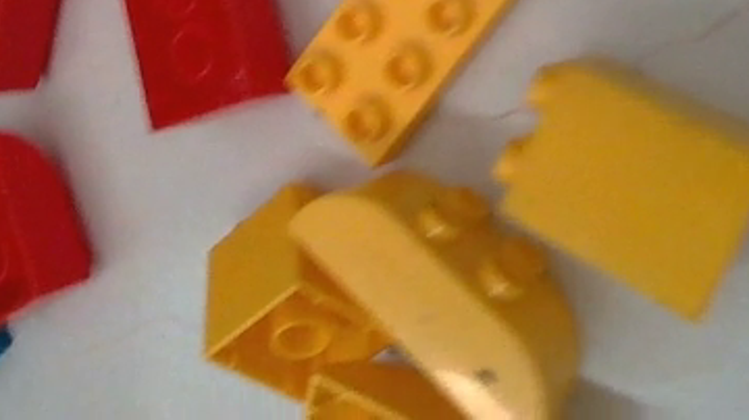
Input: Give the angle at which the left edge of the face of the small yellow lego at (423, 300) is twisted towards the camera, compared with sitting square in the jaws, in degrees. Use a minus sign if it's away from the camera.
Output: -25
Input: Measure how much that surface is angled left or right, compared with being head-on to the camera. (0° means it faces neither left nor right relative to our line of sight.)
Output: Left by 23 degrees.
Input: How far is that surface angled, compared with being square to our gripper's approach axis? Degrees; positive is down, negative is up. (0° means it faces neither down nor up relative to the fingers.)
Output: -33
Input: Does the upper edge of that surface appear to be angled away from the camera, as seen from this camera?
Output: No.
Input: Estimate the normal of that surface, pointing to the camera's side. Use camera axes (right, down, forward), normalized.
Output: x=-0.42, y=0.20, z=-0.88
